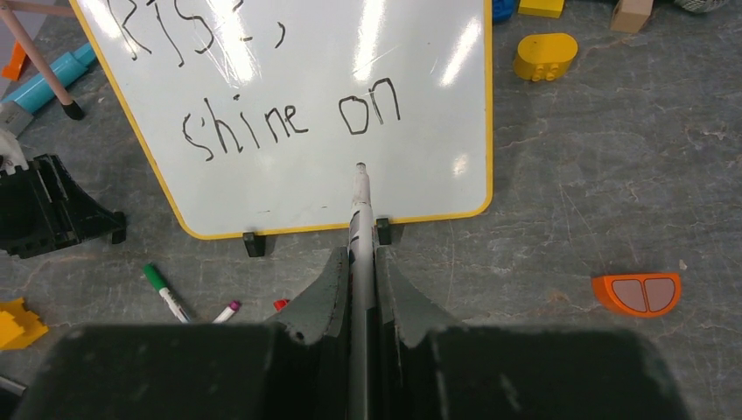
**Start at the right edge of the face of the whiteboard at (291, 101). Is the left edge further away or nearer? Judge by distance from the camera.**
further away

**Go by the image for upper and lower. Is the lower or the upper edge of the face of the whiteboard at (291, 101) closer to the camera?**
upper

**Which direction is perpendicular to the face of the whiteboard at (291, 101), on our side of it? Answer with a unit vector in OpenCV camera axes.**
(-0.10, 0.52, -0.85)

